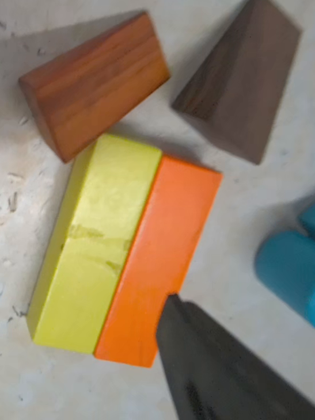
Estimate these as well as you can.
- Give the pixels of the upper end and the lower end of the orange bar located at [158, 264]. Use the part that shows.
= [198, 164] and [115, 371]
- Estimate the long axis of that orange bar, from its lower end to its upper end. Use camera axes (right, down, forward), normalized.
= [0.39, -0.90, -0.19]
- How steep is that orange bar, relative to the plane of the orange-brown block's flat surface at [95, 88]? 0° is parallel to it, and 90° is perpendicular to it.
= 12 deg
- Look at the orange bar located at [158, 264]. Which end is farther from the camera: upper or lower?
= lower
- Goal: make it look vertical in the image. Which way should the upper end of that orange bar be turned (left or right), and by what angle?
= turn it left by 22 deg
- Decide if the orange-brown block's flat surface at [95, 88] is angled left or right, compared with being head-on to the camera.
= right
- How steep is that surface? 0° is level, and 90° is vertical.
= 17 deg
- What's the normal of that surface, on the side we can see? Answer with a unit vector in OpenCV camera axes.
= [0.71, 0.22, -0.67]
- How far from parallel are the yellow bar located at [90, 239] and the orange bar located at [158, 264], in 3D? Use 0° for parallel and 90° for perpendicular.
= 4 deg
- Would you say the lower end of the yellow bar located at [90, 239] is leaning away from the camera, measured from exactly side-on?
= yes
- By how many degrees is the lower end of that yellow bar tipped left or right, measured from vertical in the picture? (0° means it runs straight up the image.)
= left by 17 deg
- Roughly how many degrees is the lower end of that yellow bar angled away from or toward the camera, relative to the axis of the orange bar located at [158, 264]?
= away by 3 deg
